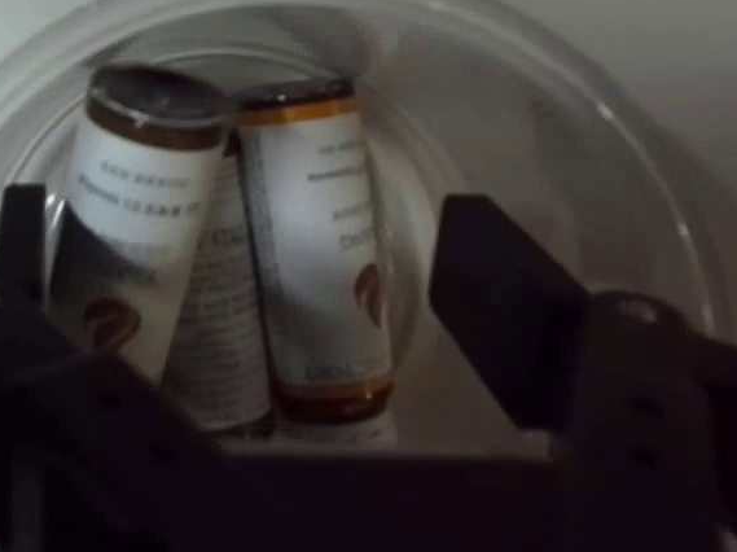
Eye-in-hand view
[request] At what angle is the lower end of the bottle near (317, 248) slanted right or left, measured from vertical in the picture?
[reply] 7° right
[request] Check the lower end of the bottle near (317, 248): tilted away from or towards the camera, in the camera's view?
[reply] Away
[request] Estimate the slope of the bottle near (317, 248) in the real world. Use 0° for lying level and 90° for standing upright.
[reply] 0°
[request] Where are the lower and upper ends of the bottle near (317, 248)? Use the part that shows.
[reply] (337, 423) and (297, 81)
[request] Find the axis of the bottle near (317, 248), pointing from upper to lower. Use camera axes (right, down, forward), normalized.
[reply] (0.09, 0.97, 0.22)
